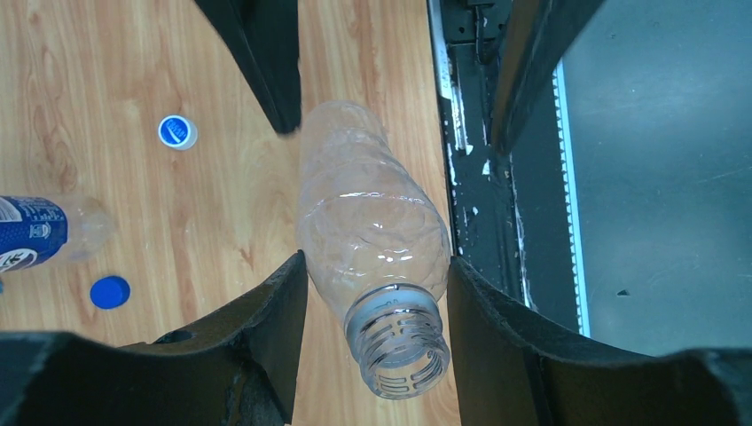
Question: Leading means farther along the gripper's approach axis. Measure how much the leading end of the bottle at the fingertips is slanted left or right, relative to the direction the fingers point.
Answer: 14 degrees left

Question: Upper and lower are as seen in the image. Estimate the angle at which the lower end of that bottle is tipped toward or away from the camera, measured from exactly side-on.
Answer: 44 degrees toward

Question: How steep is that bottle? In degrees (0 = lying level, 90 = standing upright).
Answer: 44 degrees

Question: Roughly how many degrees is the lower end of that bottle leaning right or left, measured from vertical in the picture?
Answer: 16 degrees right

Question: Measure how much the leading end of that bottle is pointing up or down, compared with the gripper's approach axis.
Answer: 4 degrees down

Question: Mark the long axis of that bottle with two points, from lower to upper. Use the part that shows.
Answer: (414,396) and (330,101)

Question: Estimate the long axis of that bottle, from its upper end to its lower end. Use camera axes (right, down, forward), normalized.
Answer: [0.23, 0.71, -0.66]

